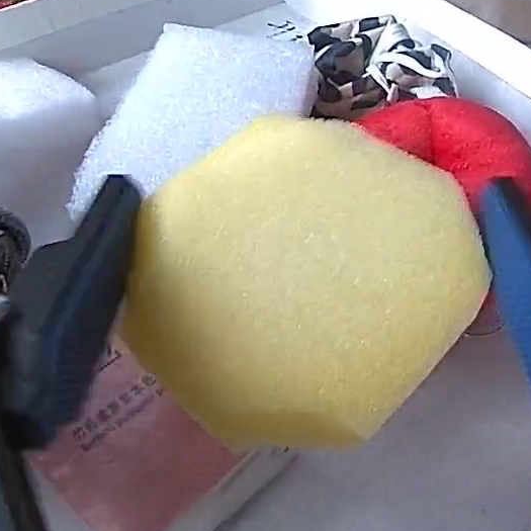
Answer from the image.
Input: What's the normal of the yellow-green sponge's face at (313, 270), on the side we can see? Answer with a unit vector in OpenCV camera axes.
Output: [-0.02, -0.30, -0.95]
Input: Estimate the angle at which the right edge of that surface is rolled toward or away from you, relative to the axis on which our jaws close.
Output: 2° away from me
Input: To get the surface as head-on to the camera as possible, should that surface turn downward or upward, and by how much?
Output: turn it 17° downward
